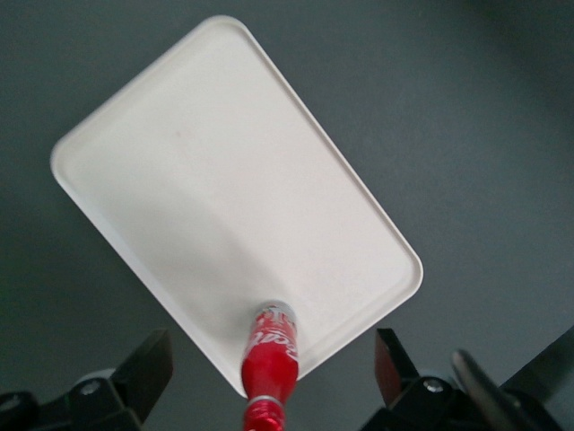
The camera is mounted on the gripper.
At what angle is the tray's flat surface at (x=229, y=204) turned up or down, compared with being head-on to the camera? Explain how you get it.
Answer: Normal (right, down, forward): (0.03, 0.09, -1.00)
Result: down by 3°
